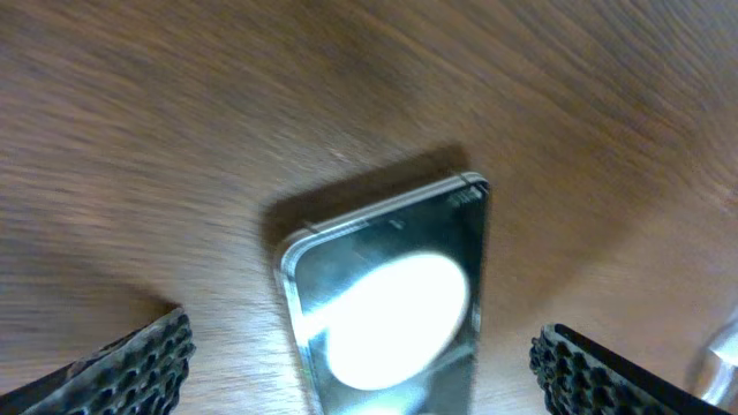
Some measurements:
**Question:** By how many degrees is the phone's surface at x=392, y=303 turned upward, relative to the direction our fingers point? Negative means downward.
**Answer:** 0

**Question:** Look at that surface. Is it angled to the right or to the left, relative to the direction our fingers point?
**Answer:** right

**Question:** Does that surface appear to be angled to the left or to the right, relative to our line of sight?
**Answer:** right

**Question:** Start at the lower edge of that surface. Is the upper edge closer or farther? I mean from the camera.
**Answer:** closer

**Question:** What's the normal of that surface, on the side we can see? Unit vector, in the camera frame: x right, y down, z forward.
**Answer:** (0.46, 0.40, -0.80)

